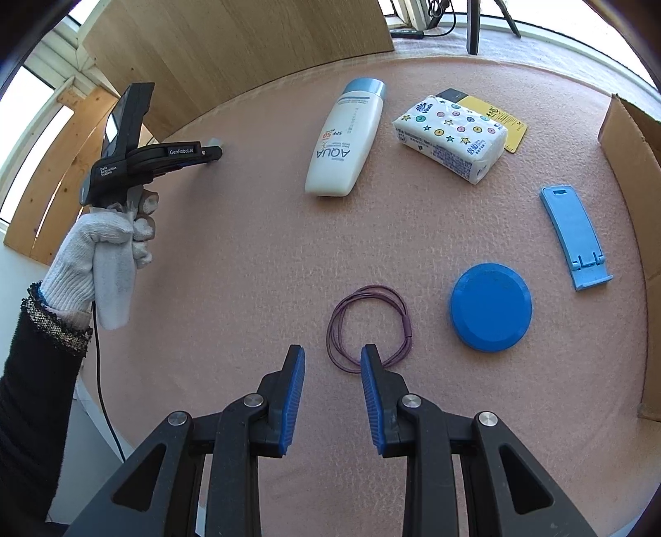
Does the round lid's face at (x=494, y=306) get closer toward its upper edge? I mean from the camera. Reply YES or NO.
NO

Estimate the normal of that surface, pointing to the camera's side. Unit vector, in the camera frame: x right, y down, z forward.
[-0.37, -0.31, -0.87]

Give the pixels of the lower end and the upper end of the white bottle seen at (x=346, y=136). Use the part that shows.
(x=323, y=198) and (x=371, y=77)

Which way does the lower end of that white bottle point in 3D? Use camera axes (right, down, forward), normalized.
[-0.29, 0.94, -0.15]

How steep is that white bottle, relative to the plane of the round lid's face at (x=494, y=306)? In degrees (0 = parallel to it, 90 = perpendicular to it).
3°.

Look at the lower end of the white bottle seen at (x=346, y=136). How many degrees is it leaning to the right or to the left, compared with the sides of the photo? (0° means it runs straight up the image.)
21° left.

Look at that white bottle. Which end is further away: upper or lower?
Upper.

